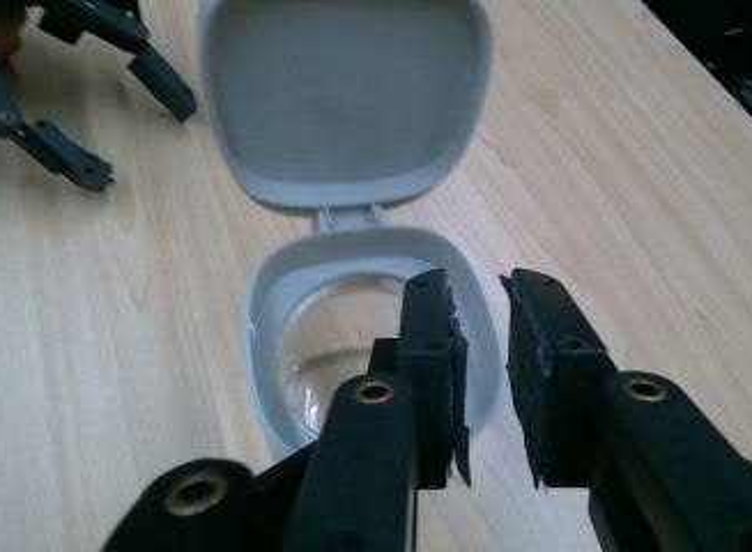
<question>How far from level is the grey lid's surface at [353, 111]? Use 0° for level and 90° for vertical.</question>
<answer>79 degrees.</answer>
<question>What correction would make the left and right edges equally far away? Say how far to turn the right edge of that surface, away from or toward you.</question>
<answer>Turn it 9 degrees toward me.</answer>
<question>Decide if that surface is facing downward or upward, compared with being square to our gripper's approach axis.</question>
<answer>Down.</answer>
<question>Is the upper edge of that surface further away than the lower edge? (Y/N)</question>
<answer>N</answer>
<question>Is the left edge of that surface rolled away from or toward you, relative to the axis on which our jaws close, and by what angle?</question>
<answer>15 degrees toward.</answer>
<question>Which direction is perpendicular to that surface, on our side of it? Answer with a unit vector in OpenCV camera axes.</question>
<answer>[0.18, 0.75, -0.63]</answer>
